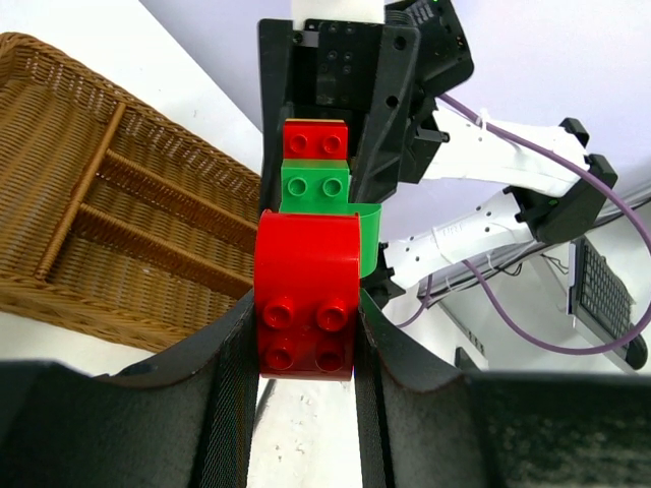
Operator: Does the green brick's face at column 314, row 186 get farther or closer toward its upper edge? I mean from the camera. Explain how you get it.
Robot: Normal (right, down, forward): (-0.02, 0.42, -0.91)
Result: closer
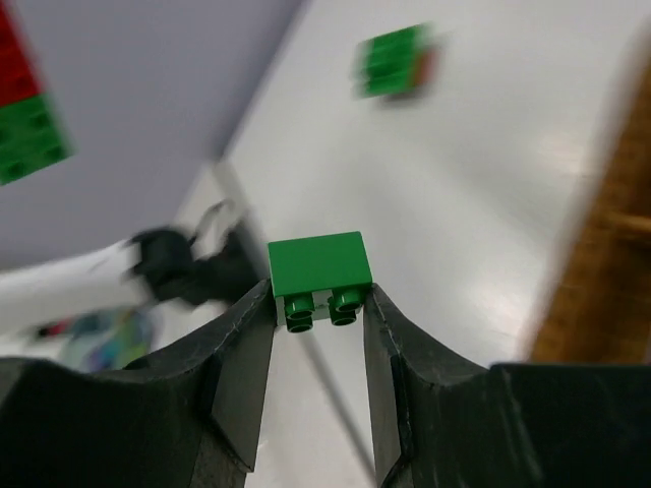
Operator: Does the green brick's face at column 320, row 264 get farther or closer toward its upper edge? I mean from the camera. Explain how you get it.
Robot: Normal (right, down, forward): (0.02, -0.51, -0.86)
Result: farther
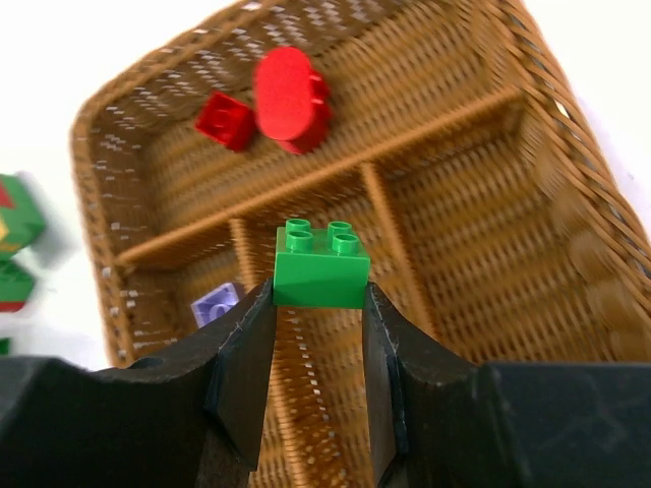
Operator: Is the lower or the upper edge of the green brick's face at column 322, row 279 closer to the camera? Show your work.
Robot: Normal (right, down, forward): (0.07, 0.26, -0.96)
Result: upper
